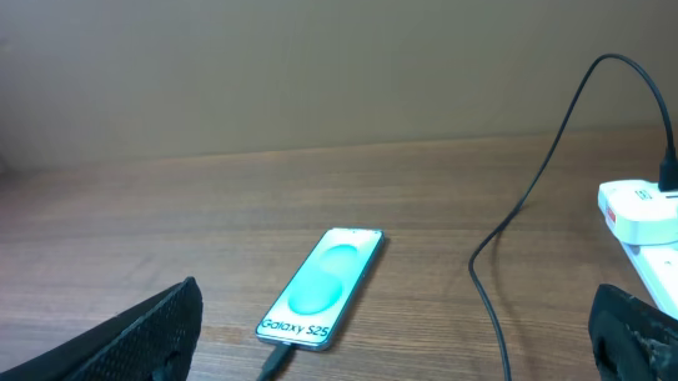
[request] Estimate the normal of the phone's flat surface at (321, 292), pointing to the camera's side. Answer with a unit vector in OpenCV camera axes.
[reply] [-0.24, -0.85, -0.46]
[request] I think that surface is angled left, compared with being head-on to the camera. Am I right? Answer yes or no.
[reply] yes
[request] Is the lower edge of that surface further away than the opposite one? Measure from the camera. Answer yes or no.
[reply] no
